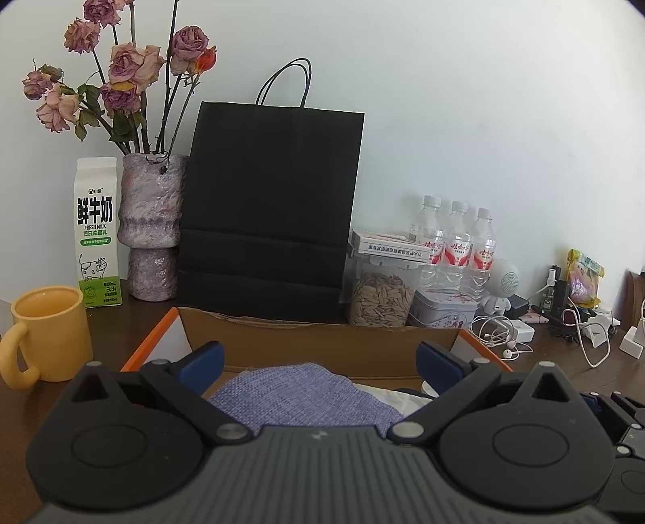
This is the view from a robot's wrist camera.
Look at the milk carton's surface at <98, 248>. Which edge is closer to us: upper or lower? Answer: upper
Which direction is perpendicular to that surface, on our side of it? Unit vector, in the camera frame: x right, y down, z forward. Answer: [0.66, 0.24, -0.71]
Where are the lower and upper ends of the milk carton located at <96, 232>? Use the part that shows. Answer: <101, 308> and <99, 157>
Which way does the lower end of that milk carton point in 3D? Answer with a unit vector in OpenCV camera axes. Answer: [-0.11, 0.97, 0.20]
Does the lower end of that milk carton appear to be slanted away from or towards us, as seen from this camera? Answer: away
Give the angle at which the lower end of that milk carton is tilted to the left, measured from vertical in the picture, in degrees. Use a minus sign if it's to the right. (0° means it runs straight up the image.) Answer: -1
